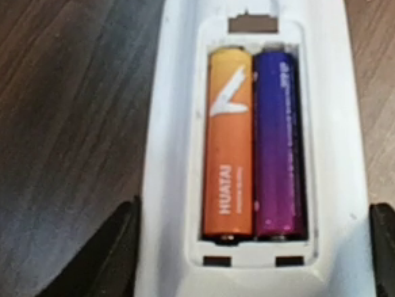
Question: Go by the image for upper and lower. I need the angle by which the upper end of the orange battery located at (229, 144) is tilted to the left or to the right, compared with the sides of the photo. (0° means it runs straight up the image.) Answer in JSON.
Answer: {"direction": "right", "degrees": 1}

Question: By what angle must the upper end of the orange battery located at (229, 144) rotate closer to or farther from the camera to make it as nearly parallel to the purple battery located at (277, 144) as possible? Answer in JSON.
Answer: {"turn": "none", "degrees": 0}

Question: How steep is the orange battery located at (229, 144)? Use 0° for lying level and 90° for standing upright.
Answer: 24°

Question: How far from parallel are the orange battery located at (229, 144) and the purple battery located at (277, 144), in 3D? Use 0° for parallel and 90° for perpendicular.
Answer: 1°

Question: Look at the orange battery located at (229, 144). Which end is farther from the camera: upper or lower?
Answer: upper

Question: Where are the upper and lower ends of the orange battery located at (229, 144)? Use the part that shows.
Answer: (231, 49) and (227, 240)

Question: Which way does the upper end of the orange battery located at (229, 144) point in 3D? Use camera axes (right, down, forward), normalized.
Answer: x=0.06, y=-0.95, z=0.32

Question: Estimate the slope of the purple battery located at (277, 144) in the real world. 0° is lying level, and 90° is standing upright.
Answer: 24°

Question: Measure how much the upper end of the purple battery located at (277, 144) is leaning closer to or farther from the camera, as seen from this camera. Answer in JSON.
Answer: {"direction": "farther", "degrees": 20}

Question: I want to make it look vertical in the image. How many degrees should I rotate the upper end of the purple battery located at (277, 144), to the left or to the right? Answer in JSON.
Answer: {"turn": "right", "degrees": 1}

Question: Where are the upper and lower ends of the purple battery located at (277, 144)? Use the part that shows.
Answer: (275, 50) and (278, 238)

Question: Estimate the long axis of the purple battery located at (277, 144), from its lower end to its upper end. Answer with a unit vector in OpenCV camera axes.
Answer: x=0.07, y=-0.94, z=0.32

